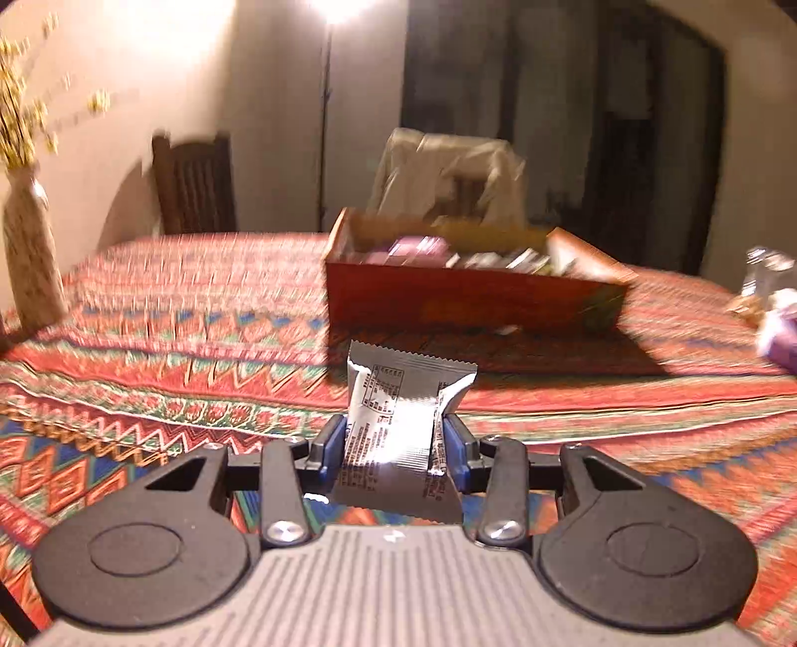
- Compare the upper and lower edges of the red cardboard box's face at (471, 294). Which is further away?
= The lower edge
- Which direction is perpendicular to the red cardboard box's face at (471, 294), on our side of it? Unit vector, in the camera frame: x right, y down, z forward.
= [0.07, 0.50, -0.86]
